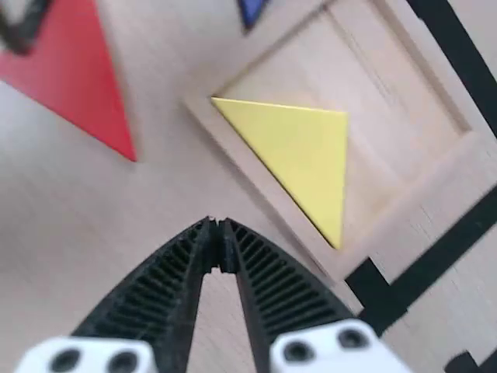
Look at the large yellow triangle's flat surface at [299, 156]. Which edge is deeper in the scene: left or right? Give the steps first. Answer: Normal (right, down, forward): [0.19, 0.07, -0.98]
Result: The right edge.
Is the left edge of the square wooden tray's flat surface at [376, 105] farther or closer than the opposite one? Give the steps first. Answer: Normal (right, down, forward): [0.21, 0.06, -0.98]
Result: Closer.
